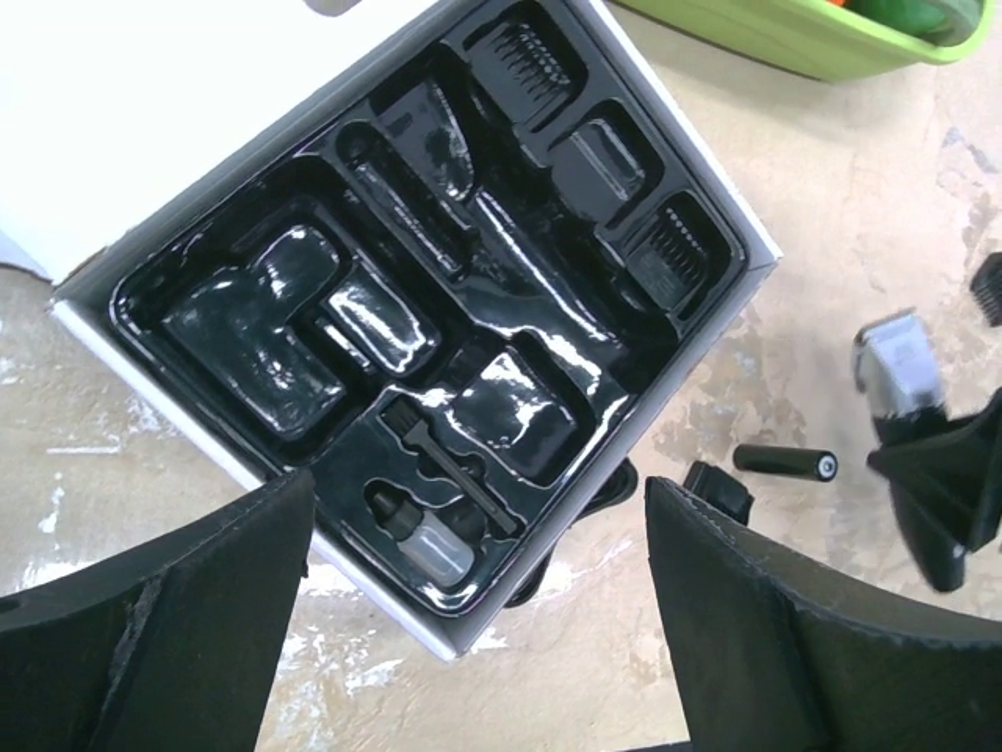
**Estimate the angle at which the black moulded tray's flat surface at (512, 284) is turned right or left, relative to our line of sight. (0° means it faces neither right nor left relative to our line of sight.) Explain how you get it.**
Normal (right, down, forward): x=0.39, y=-0.07, z=-0.92
Result: 24 degrees right

